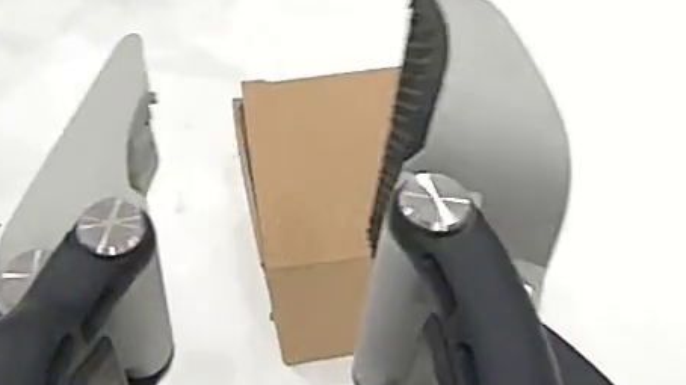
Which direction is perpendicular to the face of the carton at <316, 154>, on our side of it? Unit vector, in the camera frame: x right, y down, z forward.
(0.03, -0.46, -0.89)

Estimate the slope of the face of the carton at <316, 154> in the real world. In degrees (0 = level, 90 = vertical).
8 deg

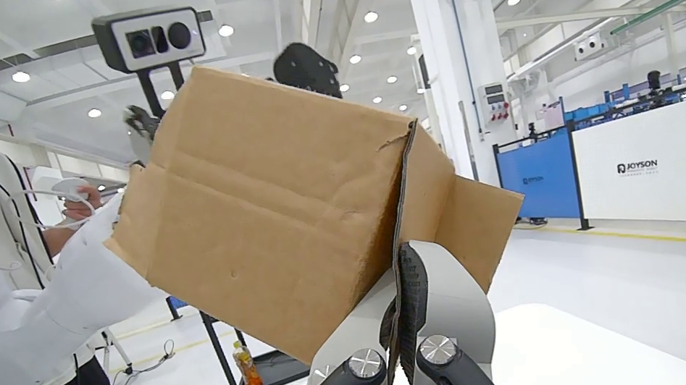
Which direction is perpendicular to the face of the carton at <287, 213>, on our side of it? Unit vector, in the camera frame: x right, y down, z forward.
(-0.40, -0.16, -0.90)

